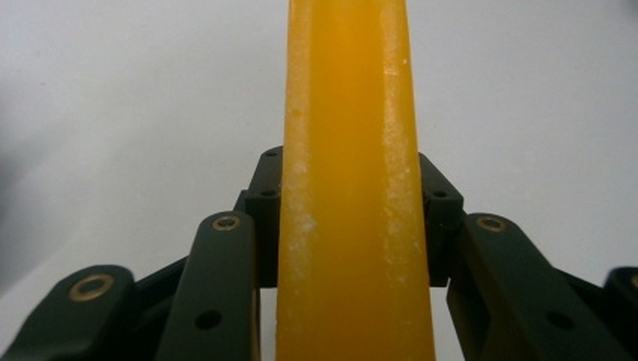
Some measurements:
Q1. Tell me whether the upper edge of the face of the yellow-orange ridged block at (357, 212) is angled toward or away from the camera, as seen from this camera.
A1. Away

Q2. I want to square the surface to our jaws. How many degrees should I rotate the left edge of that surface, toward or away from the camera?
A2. 0°

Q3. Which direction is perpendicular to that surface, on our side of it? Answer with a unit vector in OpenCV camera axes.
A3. [0.00, -0.27, -0.96]

